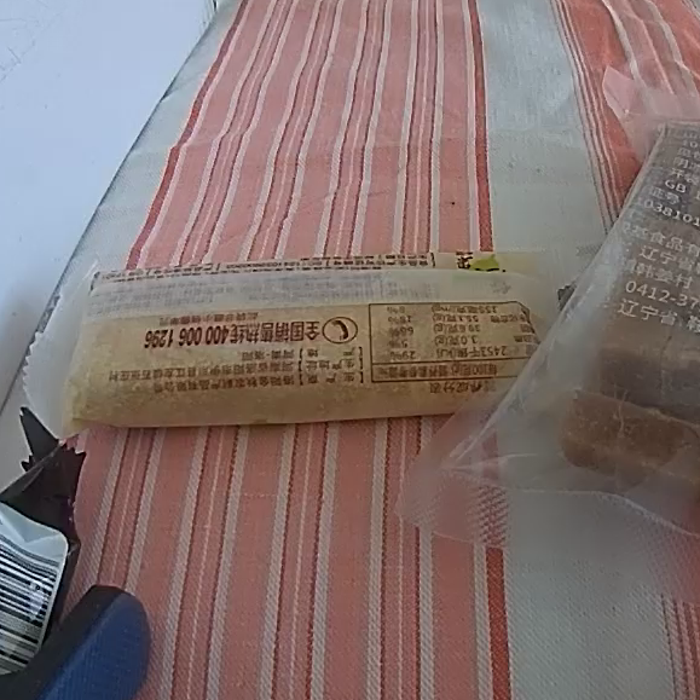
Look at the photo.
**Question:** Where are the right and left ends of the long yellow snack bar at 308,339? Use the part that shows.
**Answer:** 555,326 and 62,357

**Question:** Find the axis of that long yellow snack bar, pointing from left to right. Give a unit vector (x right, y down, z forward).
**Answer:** [1.00, -0.06, -0.01]

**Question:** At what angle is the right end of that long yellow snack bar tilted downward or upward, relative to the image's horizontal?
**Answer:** 4 deg up

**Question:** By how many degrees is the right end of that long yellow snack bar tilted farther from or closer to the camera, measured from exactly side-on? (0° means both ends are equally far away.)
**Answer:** 4 deg closer

